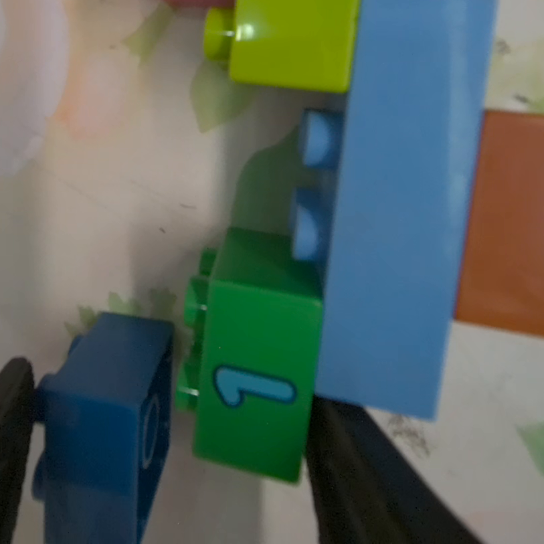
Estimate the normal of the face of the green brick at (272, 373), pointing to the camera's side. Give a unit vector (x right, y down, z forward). (-0.05, 0.35, -0.93)
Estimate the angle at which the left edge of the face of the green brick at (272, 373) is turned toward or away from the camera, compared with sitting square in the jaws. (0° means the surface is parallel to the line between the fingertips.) away from the camera by 15°
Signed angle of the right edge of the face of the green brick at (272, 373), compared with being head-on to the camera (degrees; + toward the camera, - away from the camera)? 4
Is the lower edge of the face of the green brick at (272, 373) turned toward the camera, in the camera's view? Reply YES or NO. NO
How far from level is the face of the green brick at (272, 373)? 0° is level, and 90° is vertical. 2°
